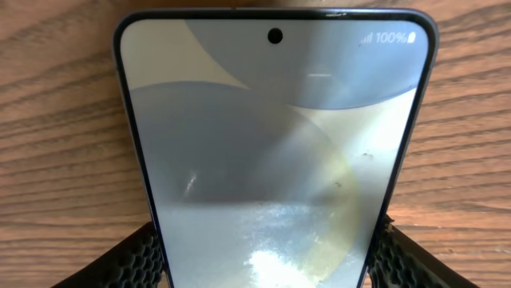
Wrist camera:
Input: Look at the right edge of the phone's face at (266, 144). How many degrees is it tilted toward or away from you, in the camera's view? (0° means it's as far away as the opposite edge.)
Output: Away by 2 degrees.
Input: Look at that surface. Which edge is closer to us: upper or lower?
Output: Upper.
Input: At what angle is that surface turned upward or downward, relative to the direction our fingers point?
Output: 0 degrees.
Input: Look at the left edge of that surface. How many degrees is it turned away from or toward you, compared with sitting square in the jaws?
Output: 0 degrees.
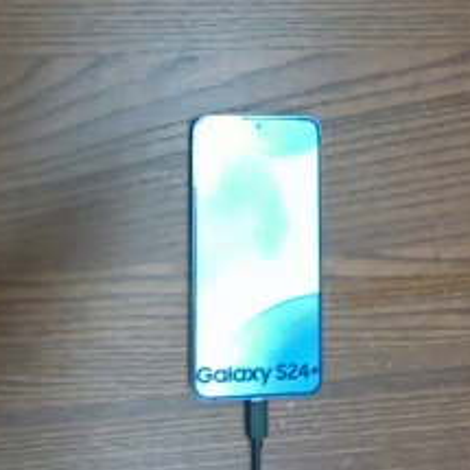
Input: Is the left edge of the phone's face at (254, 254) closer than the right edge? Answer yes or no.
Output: Yes.
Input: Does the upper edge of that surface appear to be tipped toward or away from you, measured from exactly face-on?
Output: Toward.
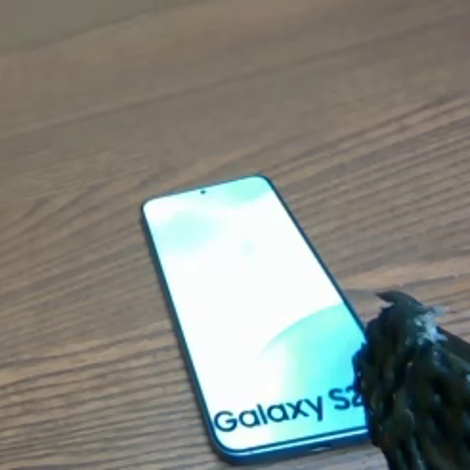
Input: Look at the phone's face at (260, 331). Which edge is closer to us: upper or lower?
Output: Lower.
